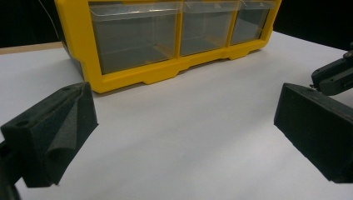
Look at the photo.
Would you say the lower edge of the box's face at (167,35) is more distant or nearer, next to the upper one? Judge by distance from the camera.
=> More distant.
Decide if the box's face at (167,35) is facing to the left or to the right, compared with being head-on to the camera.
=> To the right.
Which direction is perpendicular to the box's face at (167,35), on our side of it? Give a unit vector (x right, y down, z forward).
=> [0.60, 0.54, -0.59]
